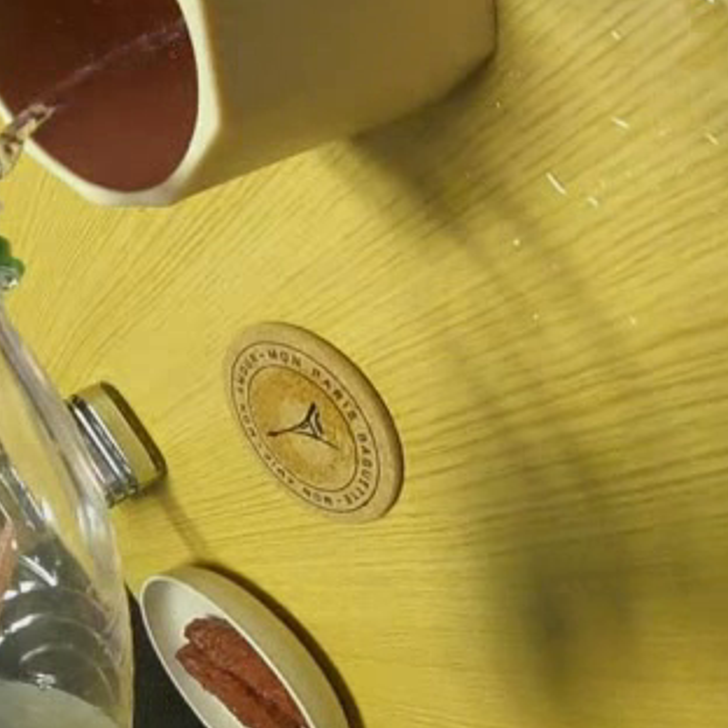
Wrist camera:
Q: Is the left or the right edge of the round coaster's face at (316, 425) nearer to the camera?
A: The right edge
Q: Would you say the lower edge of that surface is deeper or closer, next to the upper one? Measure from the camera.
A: Deeper
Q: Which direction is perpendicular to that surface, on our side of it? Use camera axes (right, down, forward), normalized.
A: x=-0.66, y=0.43, z=-0.62
